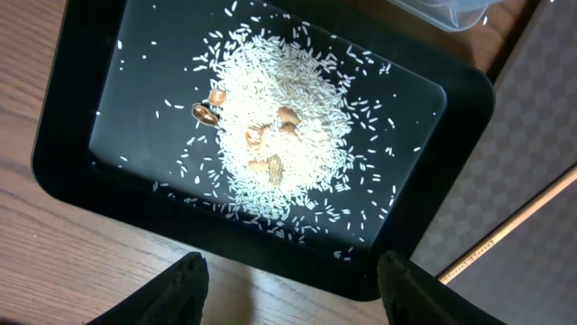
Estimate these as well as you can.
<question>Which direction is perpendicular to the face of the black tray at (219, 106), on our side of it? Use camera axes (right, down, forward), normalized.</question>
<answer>[0.04, 0.25, -0.97]</answer>
